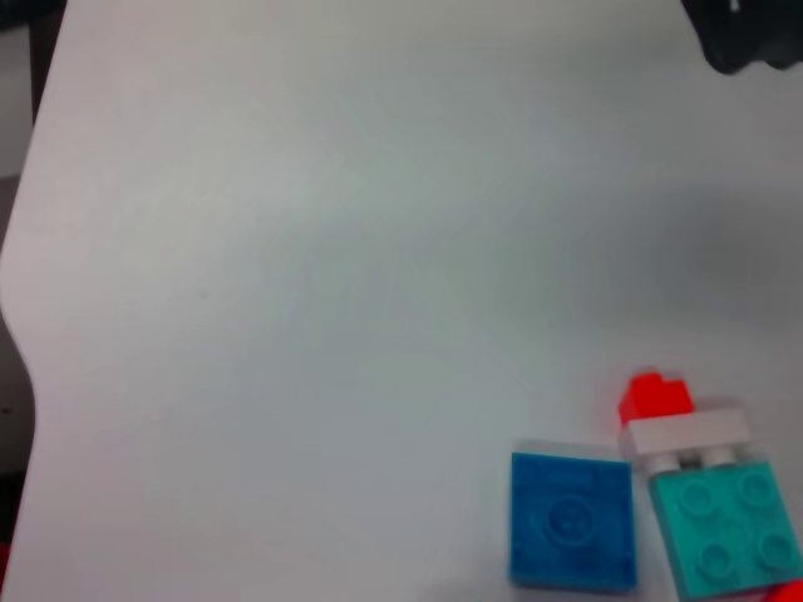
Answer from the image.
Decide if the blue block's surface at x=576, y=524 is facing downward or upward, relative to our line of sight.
Up
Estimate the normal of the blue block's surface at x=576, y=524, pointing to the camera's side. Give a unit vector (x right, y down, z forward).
x=-0.03, y=-0.48, z=-0.88
